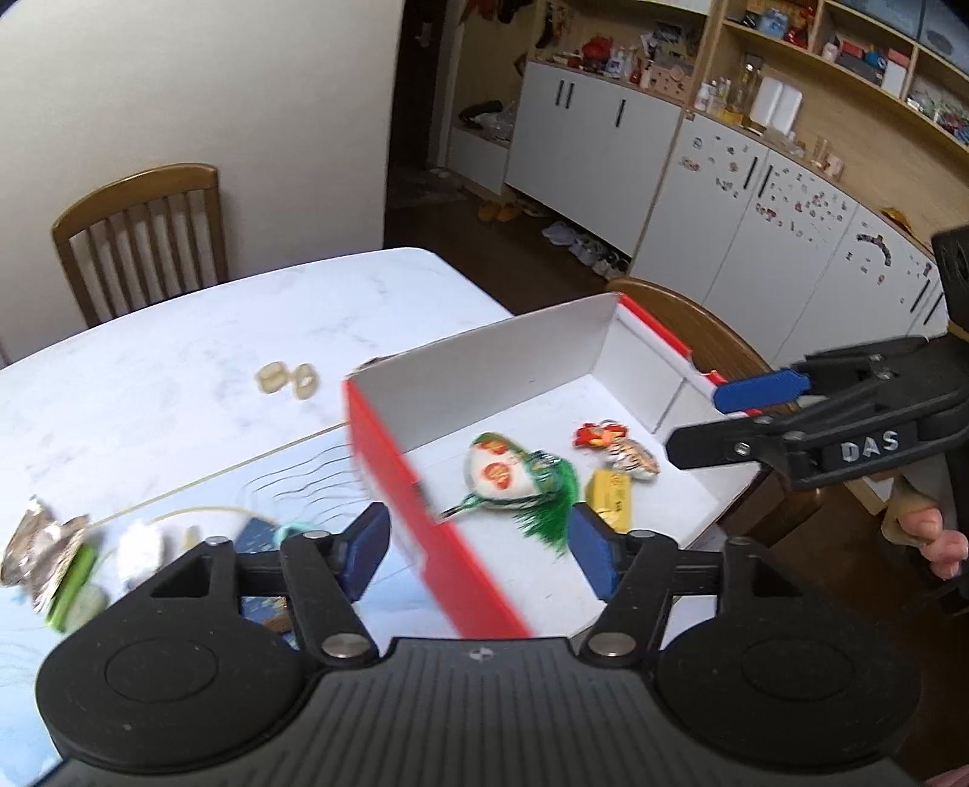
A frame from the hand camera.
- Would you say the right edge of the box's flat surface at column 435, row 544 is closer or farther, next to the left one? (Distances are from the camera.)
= closer
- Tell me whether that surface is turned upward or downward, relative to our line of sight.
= down
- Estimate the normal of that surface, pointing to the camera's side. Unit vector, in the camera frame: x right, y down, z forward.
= x=-0.80, y=0.32, z=-0.51
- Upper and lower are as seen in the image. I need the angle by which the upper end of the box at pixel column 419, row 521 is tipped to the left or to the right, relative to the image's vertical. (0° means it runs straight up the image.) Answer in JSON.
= {"direction": "left", "degrees": 31}
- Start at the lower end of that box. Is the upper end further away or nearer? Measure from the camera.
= further away
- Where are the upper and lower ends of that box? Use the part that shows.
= column 342, row 383 and column 503, row 654
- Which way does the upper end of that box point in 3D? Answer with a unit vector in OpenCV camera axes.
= x=-0.54, y=-0.76, z=0.36
